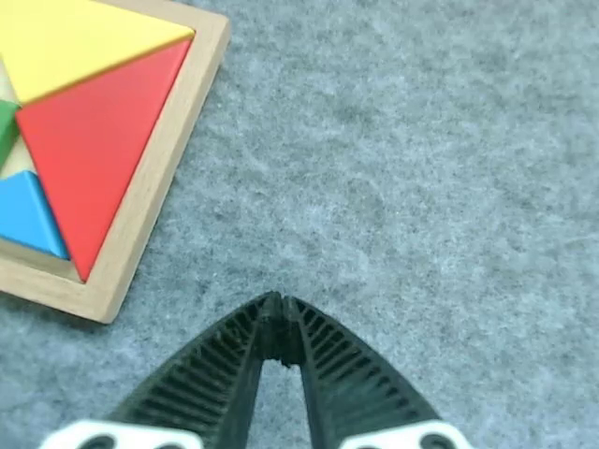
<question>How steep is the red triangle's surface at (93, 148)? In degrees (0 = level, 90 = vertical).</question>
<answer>2°</answer>
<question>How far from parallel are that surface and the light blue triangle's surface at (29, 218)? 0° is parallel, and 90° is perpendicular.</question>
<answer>2°</answer>
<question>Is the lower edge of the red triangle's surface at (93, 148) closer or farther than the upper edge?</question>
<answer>Closer</answer>
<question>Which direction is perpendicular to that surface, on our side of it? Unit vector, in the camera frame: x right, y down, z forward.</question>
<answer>[0.03, -0.22, -0.97]</answer>
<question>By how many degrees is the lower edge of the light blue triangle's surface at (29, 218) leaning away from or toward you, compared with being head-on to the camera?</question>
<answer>Toward by 16°</answer>
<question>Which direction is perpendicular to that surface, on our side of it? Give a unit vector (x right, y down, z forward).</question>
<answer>[0.00, -0.22, -0.98]</answer>
